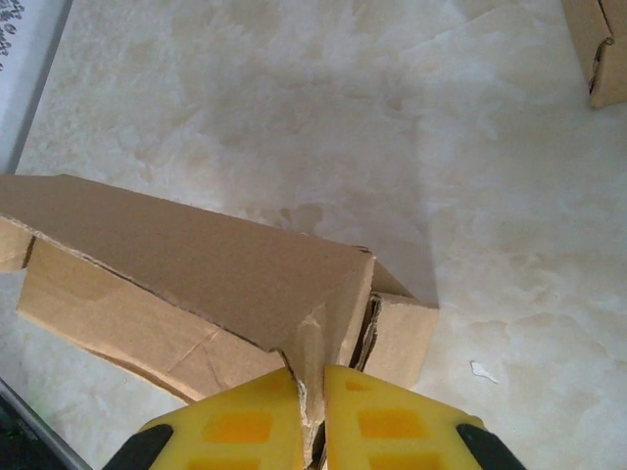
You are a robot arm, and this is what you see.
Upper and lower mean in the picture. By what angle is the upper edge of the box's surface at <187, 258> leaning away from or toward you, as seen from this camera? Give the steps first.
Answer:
Normal (right, down, forward): (0.04, -0.91, -0.42)
Result: 62° away
